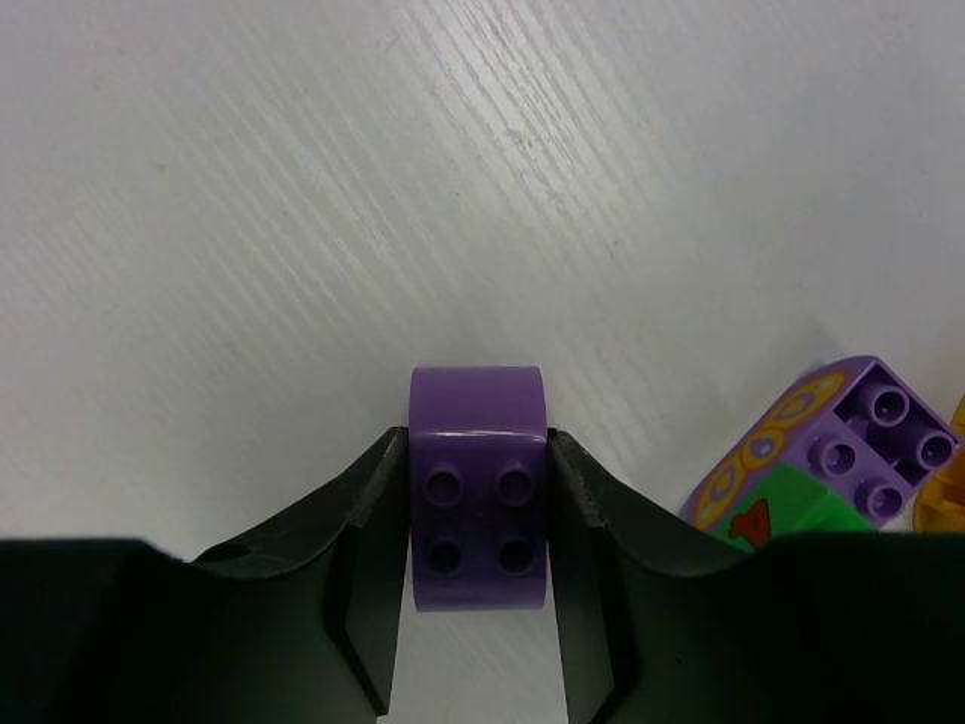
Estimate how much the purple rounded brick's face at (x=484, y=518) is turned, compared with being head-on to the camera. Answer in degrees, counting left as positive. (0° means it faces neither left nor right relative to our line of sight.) -1
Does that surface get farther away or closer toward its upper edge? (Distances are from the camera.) Closer.
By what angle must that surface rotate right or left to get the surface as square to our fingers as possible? Turn it 2 degrees left.
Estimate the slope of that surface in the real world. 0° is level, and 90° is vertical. 3 degrees.
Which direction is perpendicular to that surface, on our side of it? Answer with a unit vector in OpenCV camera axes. [0.01, 0.19, -0.98]
